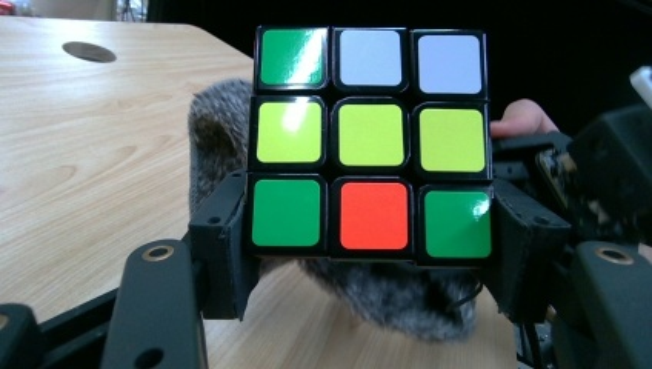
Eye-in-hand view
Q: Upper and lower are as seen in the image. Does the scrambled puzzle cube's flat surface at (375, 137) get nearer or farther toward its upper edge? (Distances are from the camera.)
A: farther
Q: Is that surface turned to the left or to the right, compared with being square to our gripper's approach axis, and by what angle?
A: to the left by 2 deg
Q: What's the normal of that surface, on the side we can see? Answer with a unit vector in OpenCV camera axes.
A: x=-0.04, y=-0.10, z=-0.99
